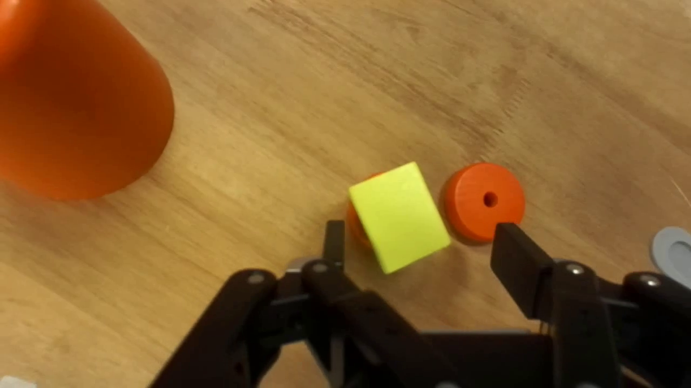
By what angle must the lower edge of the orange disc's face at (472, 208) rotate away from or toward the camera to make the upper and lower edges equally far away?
turn it 8 degrees away from the camera

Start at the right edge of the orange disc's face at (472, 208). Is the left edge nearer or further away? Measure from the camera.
nearer

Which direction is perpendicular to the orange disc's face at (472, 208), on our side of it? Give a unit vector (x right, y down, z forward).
(0.15, -0.16, -0.98)

